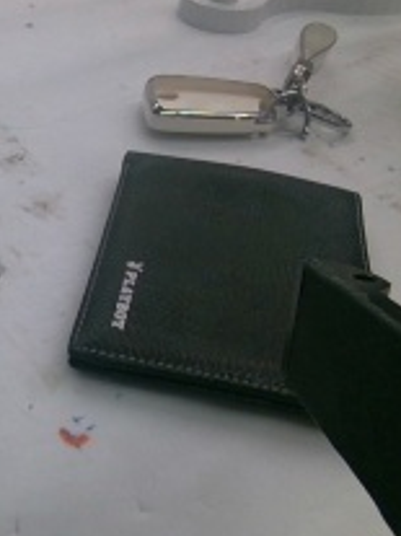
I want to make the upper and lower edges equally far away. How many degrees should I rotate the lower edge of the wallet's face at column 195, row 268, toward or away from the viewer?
turn it away from the viewer by 45 deg
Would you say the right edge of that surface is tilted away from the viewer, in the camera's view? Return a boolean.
true
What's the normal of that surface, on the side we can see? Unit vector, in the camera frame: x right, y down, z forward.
(0.21, -0.70, -0.69)
